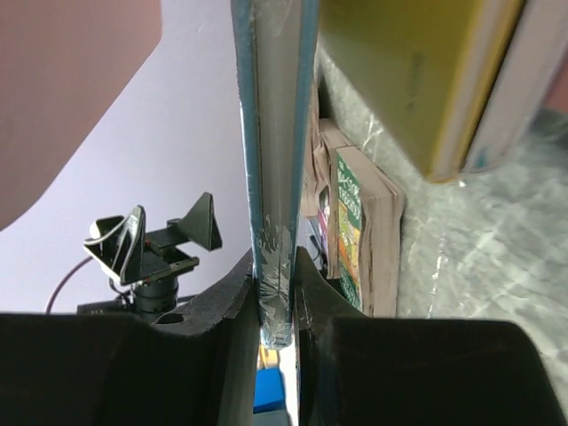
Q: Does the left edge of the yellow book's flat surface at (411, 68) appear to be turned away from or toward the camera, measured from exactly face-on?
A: away from the camera
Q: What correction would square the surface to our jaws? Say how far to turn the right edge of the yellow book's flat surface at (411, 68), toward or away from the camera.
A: turn it away from the camera by 76 degrees
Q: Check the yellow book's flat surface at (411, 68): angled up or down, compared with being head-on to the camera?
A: down
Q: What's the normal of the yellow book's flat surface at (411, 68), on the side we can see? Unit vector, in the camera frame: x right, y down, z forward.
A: (-0.97, 0.20, -0.09)
